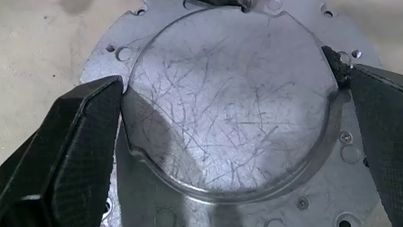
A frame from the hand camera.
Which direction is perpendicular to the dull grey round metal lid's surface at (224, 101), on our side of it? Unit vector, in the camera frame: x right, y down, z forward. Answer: x=-0.06, y=-0.31, z=-0.95
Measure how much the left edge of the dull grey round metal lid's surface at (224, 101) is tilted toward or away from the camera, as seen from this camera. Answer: 0 degrees
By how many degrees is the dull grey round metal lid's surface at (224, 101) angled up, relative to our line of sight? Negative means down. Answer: 20
